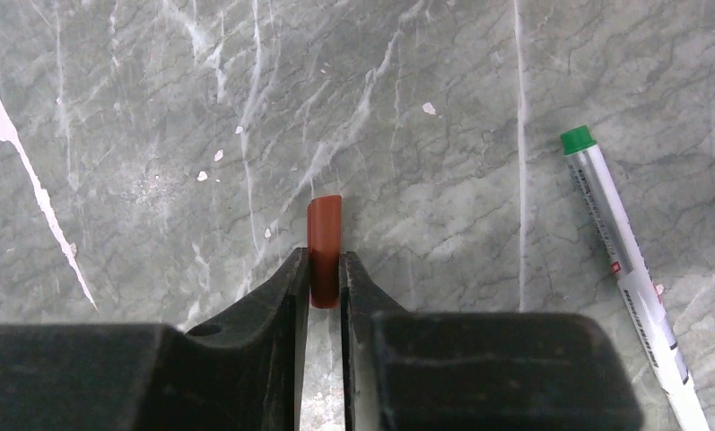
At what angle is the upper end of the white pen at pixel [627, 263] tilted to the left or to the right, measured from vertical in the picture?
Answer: 22° to the left
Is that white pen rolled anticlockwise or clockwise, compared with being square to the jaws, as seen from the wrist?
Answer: anticlockwise
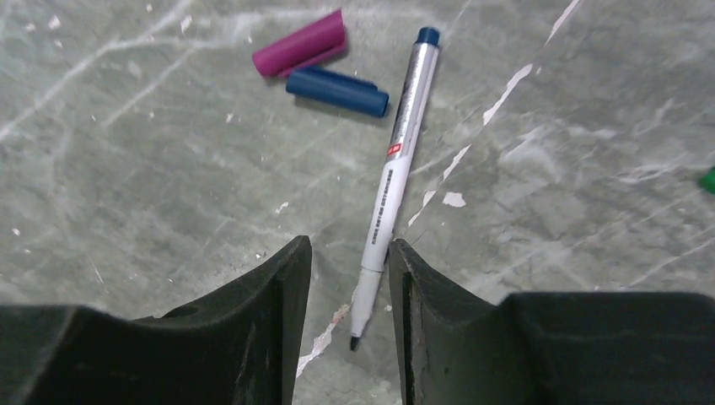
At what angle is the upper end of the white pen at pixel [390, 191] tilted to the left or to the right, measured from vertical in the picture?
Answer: 14° to the right
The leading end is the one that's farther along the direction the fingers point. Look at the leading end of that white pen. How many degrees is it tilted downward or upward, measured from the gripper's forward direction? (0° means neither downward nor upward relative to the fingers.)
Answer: 44° upward
